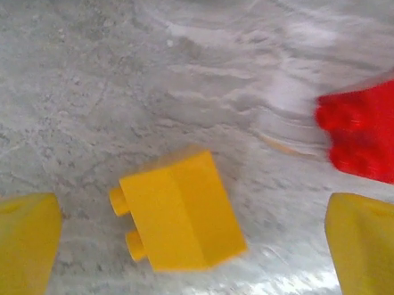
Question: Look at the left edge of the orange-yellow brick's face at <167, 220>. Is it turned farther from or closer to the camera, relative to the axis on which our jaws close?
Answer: farther

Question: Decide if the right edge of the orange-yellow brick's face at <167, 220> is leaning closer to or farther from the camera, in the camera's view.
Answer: closer

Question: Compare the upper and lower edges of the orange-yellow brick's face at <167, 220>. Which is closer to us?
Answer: upper

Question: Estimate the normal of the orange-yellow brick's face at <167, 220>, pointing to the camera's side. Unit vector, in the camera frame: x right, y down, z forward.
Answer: [-0.45, 0.22, -0.86]

